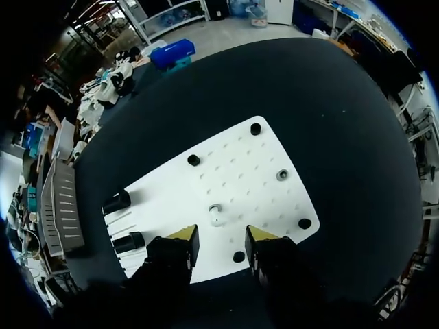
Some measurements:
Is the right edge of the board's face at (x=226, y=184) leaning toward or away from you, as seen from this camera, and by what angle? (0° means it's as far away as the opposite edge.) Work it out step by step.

Normal (right, down, forward): x=-0.18, y=-0.23, z=-0.96
Result: 8° toward me

